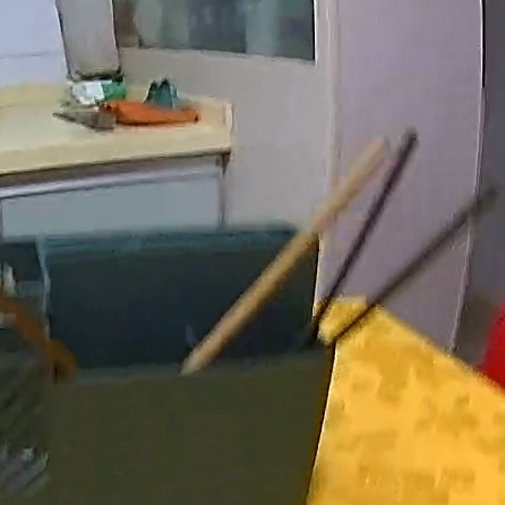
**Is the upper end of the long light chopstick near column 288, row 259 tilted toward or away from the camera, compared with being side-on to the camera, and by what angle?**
11° toward the camera.

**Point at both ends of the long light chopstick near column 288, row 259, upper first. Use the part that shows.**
column 386, row 142 and column 184, row 375

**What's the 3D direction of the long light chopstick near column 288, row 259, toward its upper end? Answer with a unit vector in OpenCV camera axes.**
(0.64, -0.74, -0.21)

